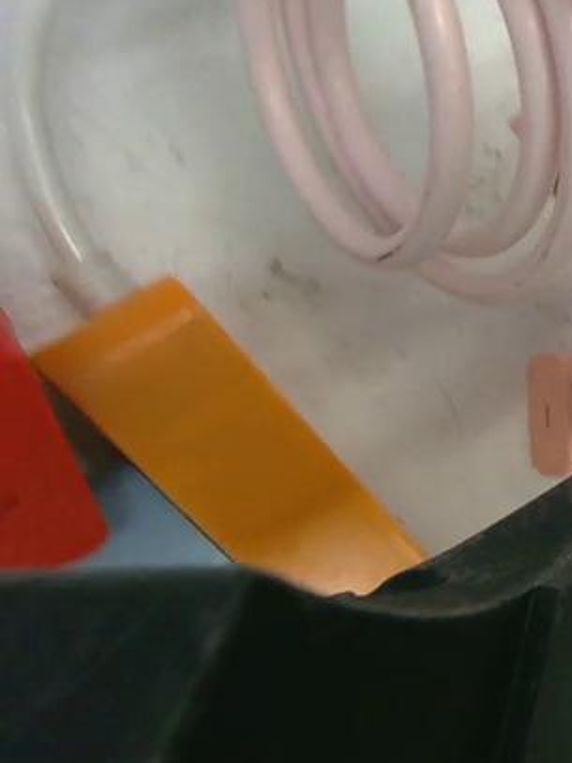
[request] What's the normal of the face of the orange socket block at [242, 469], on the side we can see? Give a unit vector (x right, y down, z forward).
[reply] (0.18, -0.01, -0.98)
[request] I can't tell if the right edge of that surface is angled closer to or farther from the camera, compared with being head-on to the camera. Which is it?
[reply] farther
